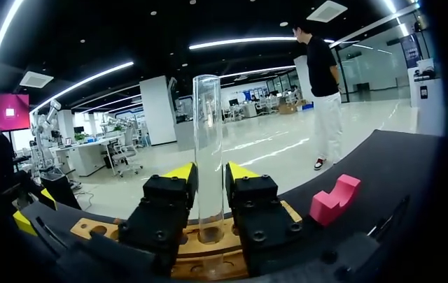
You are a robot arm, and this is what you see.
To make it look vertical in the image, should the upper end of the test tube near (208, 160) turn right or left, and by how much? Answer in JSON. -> {"turn": "right", "degrees": 1}
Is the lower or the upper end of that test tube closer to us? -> upper
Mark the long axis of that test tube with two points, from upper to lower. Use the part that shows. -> (207, 75) and (210, 243)
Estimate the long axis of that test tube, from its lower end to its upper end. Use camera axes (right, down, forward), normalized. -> x=-0.01, y=-0.99, z=-0.10
